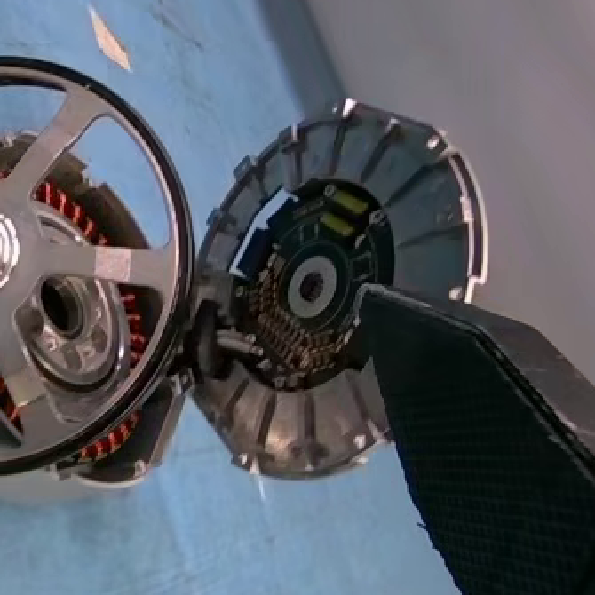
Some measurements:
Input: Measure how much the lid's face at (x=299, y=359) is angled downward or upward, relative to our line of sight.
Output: up by 9 degrees
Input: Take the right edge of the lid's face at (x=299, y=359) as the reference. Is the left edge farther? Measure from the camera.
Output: yes
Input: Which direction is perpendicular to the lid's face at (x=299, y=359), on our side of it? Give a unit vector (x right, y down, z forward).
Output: (-0.72, -0.16, -0.67)
